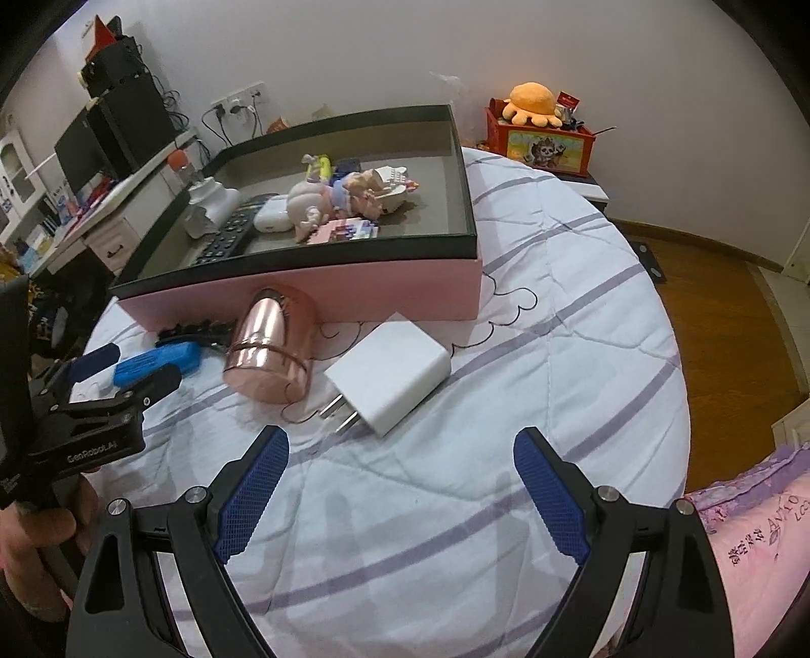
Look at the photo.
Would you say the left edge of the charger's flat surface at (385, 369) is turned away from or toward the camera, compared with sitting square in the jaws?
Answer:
Away from the camera
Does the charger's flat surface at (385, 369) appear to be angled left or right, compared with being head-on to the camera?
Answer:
Left
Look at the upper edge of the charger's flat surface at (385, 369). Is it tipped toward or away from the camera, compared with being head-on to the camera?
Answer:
Away from the camera
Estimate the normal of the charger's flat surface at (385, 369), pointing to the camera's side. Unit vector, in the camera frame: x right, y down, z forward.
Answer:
x=-0.13, y=-0.56, z=-0.82
